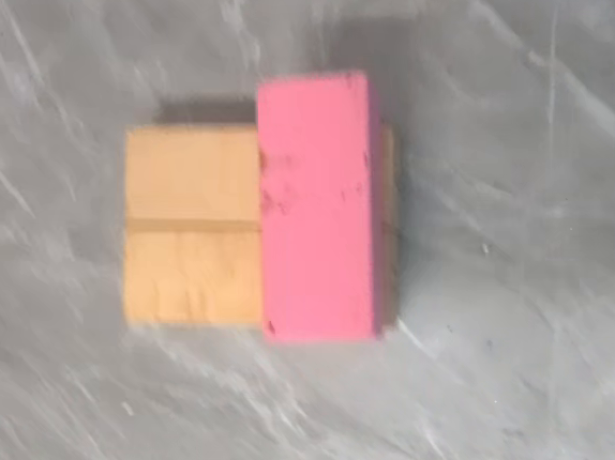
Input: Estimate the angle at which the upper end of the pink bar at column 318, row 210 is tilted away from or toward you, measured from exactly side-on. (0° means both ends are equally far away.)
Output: 8° away
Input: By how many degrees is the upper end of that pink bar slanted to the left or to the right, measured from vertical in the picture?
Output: 0°
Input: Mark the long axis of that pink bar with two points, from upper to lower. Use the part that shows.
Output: column 318, row 71 and column 317, row 341
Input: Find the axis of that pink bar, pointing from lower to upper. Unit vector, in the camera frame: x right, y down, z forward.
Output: (0.01, -0.99, 0.11)
